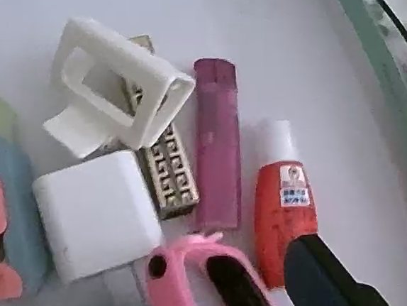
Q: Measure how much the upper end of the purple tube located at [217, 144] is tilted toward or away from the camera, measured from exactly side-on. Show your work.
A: Ends: upper [211, 58]; lower [221, 229]
Axis, lower to upper (right, down, forward): [-0.04, -0.93, 0.36]
Result: 23 degrees away from the camera
